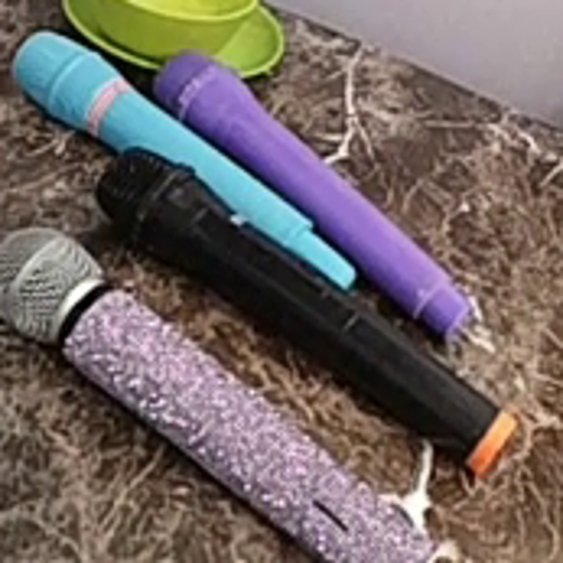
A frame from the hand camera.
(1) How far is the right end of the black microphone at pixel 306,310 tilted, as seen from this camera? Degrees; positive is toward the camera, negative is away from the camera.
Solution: 9
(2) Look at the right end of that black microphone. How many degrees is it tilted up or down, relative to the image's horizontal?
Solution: 35° down
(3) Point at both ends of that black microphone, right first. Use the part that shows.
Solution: 502,455 and 105,173
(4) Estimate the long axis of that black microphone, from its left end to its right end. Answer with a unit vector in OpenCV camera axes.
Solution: (0.81, 0.56, -0.18)
